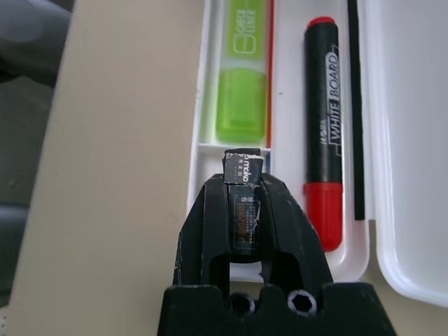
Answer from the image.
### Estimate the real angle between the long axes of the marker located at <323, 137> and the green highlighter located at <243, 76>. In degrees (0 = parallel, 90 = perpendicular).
1 deg

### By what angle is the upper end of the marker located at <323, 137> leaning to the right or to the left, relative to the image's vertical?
0 deg

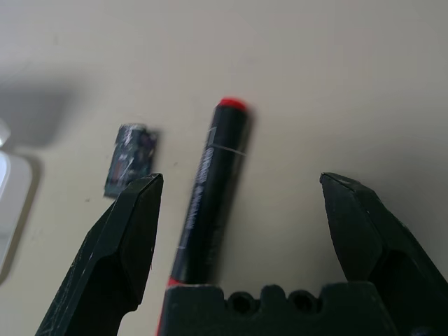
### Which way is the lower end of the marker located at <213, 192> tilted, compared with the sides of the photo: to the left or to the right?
left

